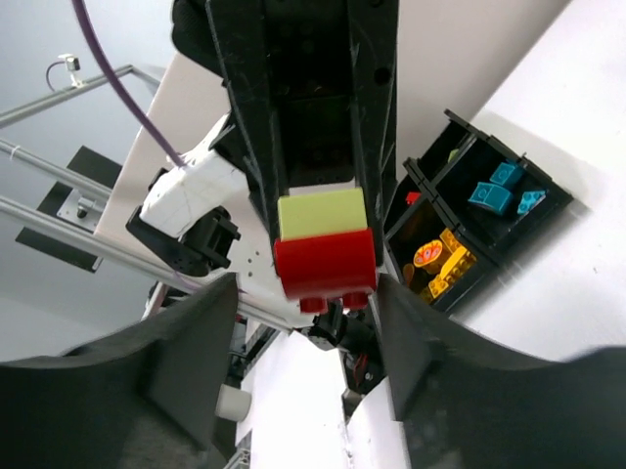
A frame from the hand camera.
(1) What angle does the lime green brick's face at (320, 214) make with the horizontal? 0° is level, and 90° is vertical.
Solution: 59 degrees.
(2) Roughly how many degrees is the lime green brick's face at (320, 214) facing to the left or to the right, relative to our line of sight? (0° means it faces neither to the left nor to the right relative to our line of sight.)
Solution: Left by 6 degrees.
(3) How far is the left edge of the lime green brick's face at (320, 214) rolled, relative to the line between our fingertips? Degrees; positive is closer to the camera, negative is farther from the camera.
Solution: -5
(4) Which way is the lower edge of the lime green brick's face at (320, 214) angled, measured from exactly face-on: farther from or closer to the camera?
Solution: Closer.
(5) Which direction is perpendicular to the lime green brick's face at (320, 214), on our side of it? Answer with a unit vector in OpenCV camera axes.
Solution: x=-0.12, y=-0.23, z=-0.97
